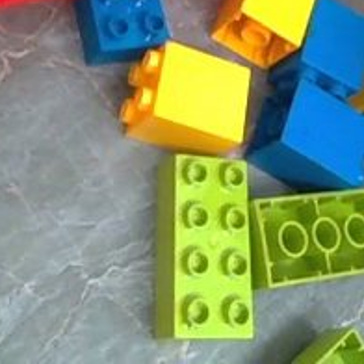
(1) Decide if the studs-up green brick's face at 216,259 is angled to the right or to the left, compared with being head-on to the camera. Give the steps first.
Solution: Normal (right, down, forward): x=0.36, y=-0.20, z=-0.91
Result: Right.
